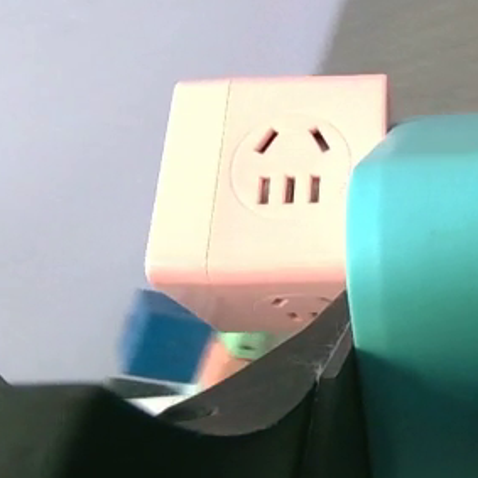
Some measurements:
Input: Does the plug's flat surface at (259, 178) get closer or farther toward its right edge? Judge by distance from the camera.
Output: Closer.
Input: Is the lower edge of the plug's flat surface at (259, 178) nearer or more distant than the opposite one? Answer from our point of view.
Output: Nearer.
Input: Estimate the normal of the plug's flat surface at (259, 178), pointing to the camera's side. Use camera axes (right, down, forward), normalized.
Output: (-0.29, -0.41, -0.86)
